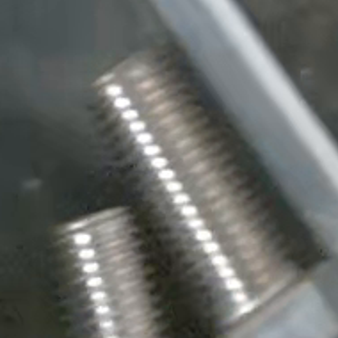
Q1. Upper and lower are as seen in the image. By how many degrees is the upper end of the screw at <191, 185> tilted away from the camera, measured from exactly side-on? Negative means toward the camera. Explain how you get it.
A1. Ends: upper <123, 62>; lower <260, 309>
Axis, lower to upper (right, down, forward): [-0.51, -0.86, 0.09]
Result: 4

